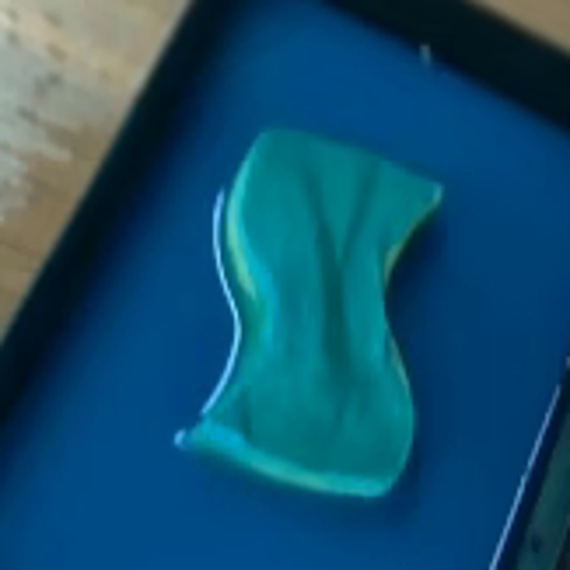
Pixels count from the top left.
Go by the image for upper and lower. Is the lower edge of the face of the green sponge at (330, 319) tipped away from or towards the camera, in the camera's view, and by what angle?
Towards by 14°.
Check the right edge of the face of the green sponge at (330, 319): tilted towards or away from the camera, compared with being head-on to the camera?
Away.
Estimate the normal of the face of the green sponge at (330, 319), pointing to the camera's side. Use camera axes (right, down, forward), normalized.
[0.14, -0.26, -0.95]
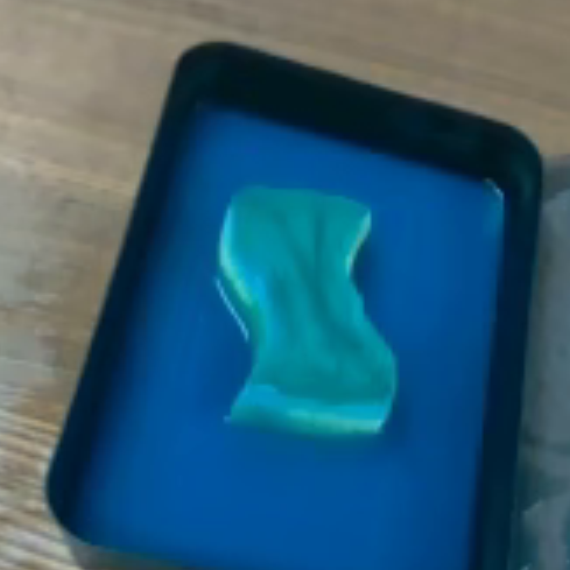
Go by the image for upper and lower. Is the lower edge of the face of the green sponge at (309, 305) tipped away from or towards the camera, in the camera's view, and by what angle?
Towards by 32°.
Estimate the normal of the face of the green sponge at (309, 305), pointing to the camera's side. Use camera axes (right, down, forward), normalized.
[0.14, -0.54, -0.83]
